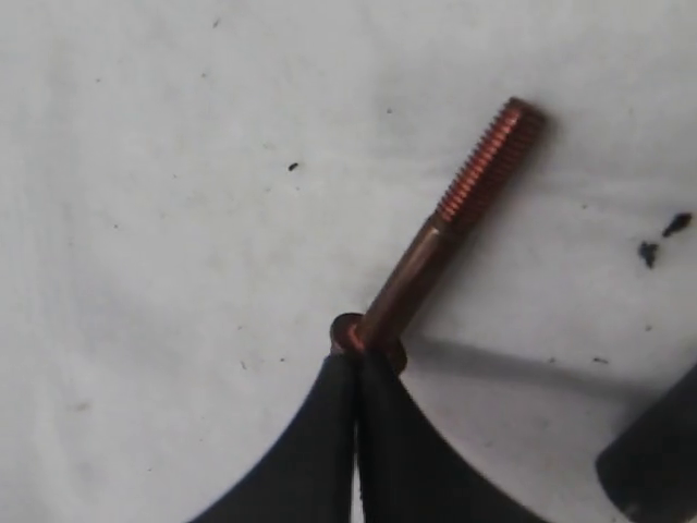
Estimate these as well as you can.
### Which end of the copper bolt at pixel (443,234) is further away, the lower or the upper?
lower

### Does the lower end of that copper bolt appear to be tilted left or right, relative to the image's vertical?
left

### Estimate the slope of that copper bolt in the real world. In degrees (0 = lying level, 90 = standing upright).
7°

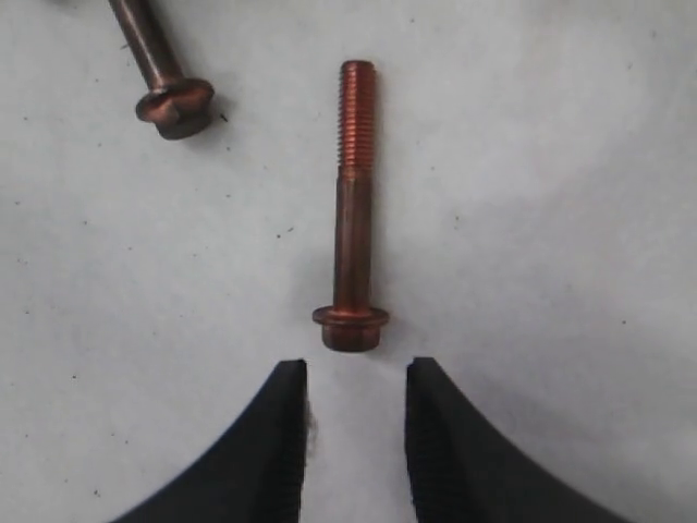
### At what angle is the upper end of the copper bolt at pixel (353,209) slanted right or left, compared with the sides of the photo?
3° right

